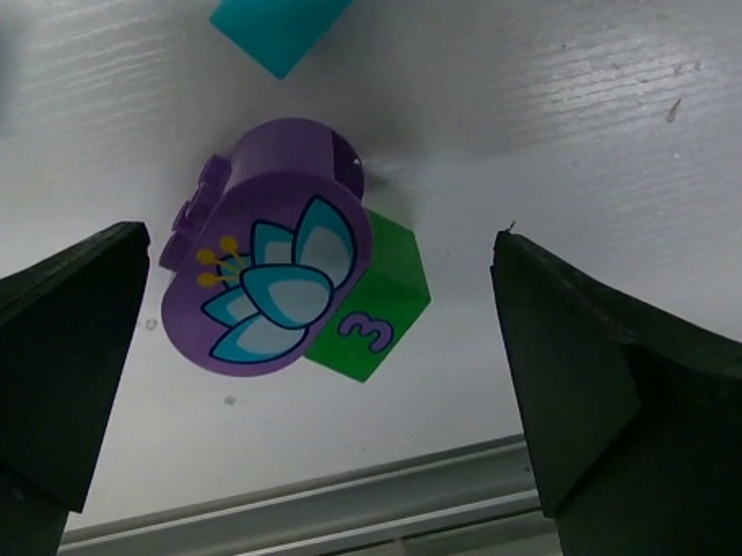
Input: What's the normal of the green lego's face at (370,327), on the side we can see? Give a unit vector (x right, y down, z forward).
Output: [0.09, 0.55, -0.83]
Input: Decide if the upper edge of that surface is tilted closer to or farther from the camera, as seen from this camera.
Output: closer
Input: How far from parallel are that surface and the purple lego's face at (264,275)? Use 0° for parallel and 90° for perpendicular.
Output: 2°
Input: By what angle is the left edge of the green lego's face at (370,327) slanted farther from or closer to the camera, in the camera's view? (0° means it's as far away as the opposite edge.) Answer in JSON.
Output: {"direction": "closer", "degrees": 6}
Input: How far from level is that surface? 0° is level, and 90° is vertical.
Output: 3°
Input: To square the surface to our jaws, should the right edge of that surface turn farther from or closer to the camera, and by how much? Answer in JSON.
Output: {"turn": "closer", "degrees": 3}
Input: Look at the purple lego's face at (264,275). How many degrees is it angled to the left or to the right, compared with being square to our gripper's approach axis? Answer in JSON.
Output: {"direction": "right", "degrees": 3}
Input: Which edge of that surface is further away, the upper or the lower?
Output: the lower edge
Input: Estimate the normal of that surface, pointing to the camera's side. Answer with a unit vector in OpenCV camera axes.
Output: [0.07, 0.57, -0.82]
